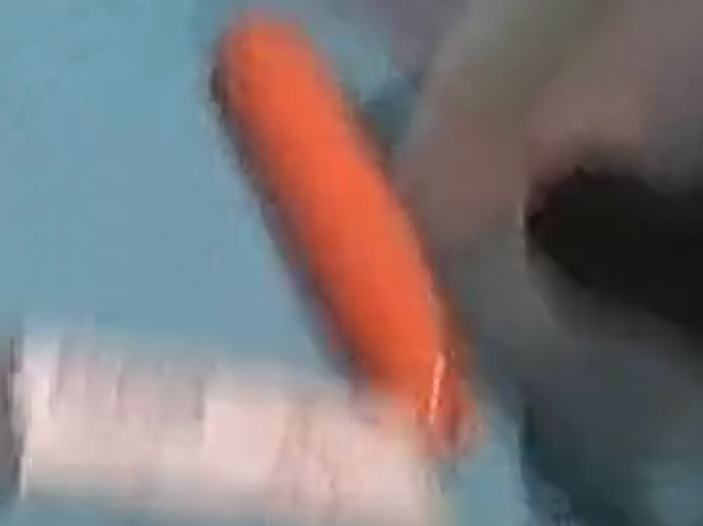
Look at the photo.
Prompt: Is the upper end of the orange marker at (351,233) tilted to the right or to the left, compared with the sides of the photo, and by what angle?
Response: left by 26 deg

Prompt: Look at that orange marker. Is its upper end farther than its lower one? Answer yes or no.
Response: yes

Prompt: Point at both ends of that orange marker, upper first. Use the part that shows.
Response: (238,19) and (452,453)

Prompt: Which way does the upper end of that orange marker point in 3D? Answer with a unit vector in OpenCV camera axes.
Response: [-0.36, -0.73, 0.59]

